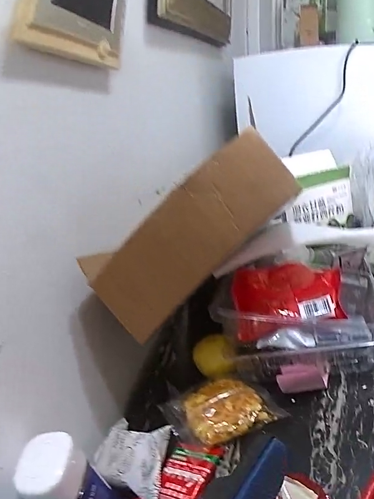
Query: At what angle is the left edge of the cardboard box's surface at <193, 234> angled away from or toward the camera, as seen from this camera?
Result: 7° away
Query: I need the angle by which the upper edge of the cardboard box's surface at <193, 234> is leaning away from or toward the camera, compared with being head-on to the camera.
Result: 5° toward
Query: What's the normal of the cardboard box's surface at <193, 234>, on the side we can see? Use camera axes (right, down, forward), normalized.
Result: (-0.13, 0.13, -0.98)
